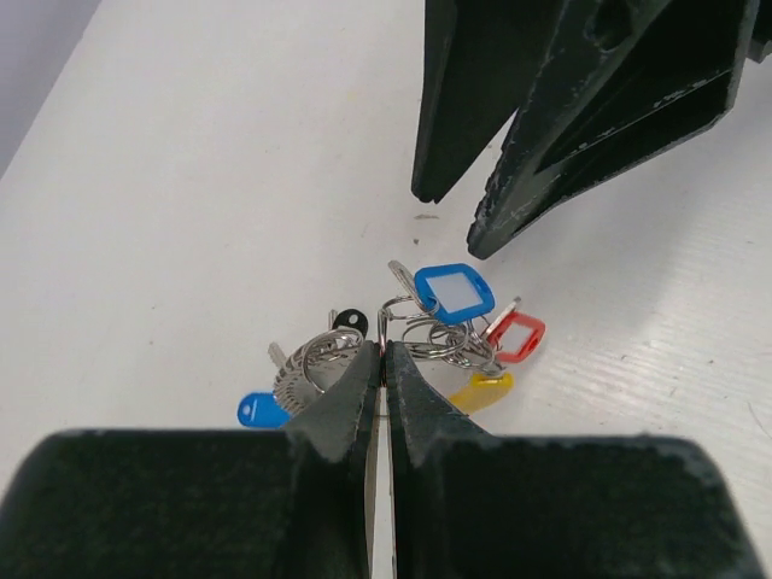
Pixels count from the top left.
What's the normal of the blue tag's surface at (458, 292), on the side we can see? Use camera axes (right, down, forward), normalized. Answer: x=0.38, y=-0.60, z=-0.71
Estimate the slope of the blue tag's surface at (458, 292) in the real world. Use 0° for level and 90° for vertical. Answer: 49°
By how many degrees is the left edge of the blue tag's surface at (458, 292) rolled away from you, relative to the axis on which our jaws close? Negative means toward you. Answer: -23
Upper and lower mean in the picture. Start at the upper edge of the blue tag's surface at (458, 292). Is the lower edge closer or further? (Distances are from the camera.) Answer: closer
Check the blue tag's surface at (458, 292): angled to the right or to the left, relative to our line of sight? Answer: to the right
